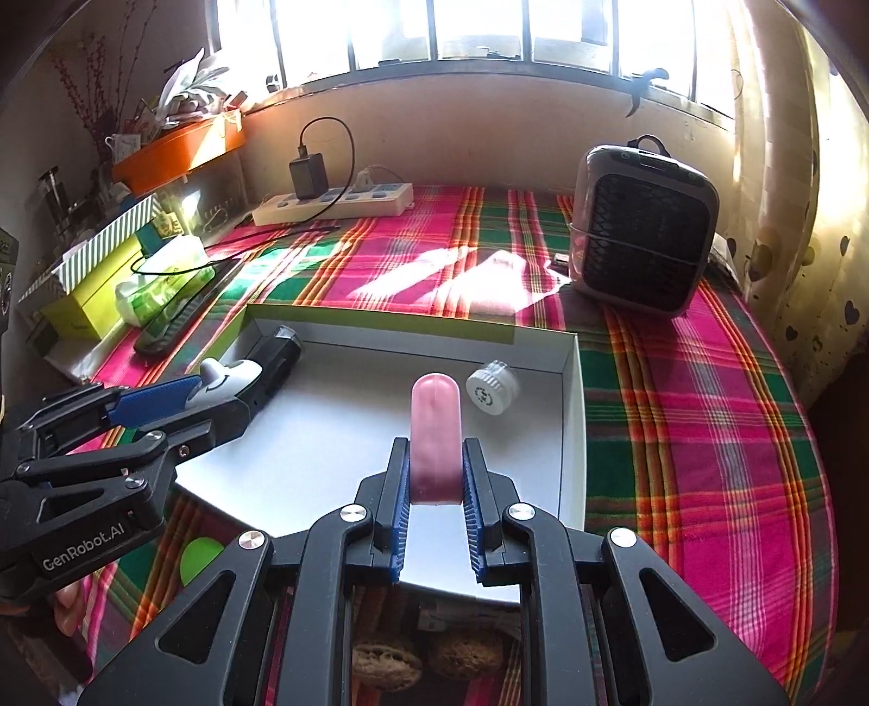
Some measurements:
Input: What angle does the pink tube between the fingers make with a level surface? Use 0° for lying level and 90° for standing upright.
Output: 14 degrees
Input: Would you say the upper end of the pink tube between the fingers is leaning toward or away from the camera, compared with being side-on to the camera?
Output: away
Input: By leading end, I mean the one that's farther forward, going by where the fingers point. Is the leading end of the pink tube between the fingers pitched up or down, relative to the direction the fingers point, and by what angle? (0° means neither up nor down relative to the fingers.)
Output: 46 degrees up
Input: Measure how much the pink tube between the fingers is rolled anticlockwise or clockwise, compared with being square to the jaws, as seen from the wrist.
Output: 0 degrees
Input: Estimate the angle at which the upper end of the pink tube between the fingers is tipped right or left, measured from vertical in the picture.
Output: 0 degrees
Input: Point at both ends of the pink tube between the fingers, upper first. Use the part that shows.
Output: (435, 373) and (436, 504)
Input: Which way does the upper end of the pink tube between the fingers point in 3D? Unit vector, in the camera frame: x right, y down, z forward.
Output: [0.00, -0.86, 0.51]
